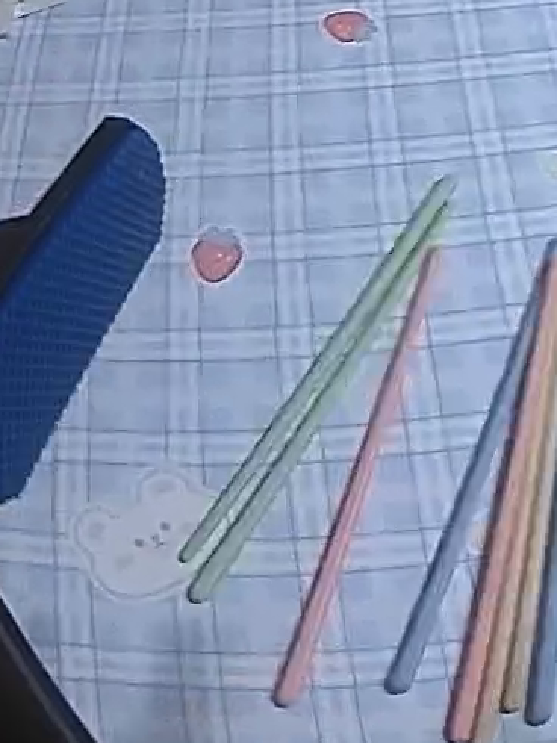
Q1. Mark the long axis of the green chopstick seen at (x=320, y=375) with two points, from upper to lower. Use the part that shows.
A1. (x=454, y=179) and (x=184, y=564)

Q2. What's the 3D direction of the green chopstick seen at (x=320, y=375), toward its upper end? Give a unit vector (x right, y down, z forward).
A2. [0.57, -0.79, 0.23]

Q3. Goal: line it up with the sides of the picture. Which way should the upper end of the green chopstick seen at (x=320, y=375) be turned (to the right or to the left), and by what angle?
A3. Turn it 35° left.

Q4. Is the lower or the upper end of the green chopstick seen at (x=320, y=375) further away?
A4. Upper.

